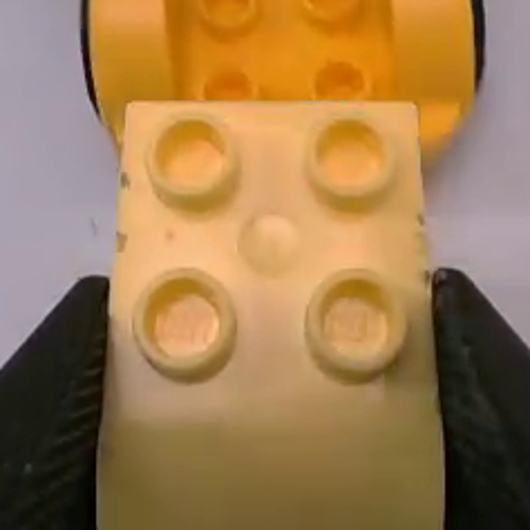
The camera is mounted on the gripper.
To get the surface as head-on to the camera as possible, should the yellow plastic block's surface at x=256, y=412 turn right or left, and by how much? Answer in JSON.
{"turn": "right", "degrees": 2}

